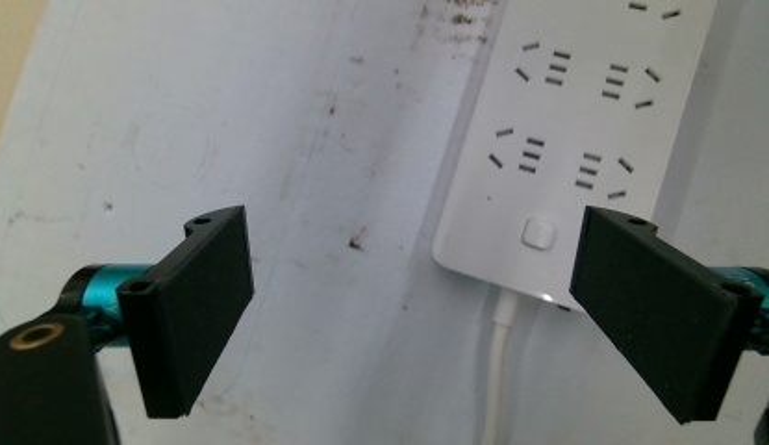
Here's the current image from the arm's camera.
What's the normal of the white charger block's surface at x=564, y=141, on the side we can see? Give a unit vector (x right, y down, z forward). x=-0.12, y=-0.07, z=-0.99
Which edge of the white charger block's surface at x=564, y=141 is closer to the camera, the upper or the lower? the lower edge
